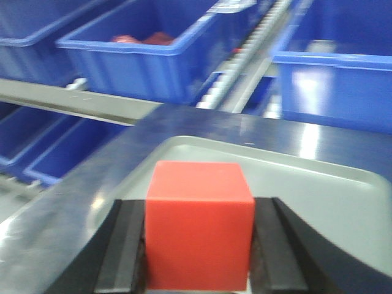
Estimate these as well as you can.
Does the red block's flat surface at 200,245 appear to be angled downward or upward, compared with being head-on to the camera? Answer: down
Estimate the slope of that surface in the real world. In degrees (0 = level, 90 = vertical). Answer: 79 deg
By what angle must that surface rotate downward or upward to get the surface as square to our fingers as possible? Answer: turn it 2 deg up
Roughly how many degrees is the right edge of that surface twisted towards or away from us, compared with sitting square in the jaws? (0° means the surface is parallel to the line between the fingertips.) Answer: 4 deg away
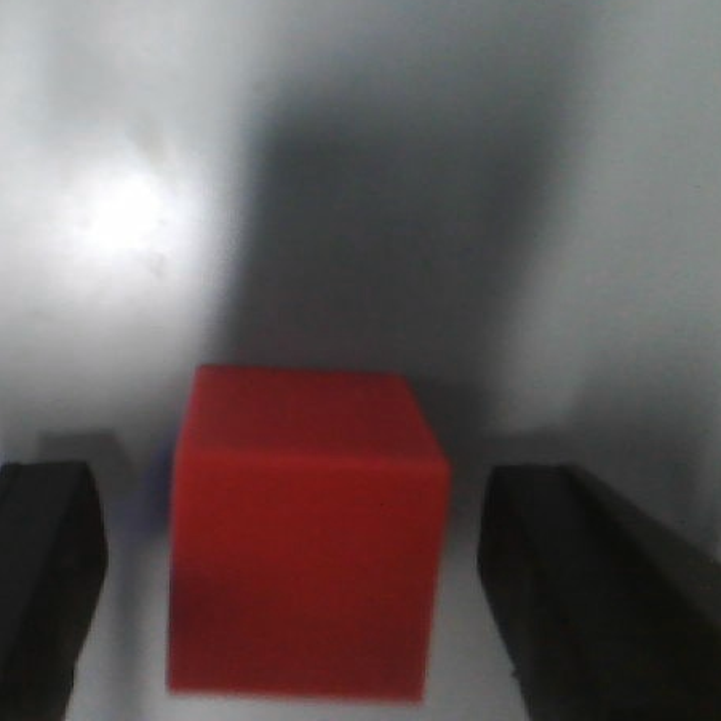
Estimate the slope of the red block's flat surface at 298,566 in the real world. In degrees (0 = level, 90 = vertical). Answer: 2 deg
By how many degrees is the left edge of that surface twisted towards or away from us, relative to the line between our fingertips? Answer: 1 deg away
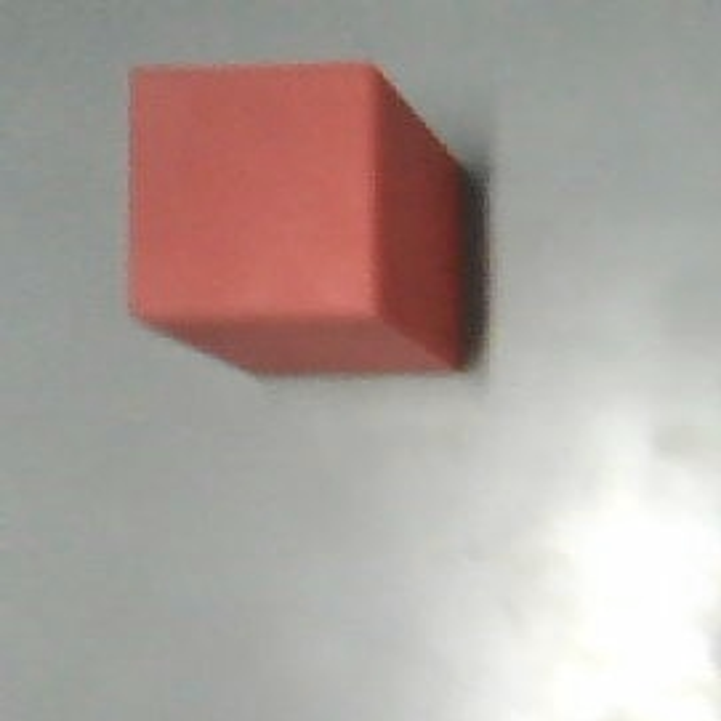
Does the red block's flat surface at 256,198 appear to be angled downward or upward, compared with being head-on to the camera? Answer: up
